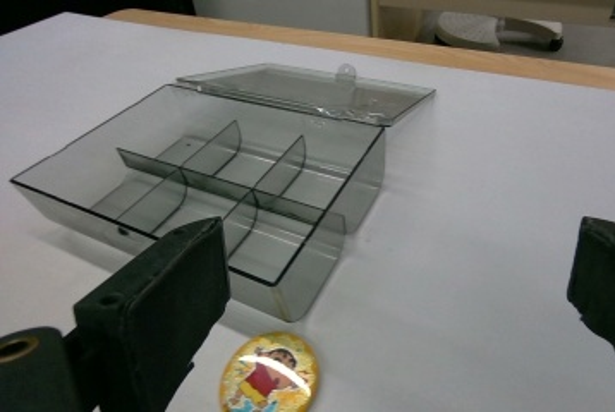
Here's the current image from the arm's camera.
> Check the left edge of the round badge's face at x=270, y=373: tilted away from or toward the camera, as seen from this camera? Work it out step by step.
Normal (right, down, forward): [-0.19, -0.67, -0.72]
Result: away from the camera
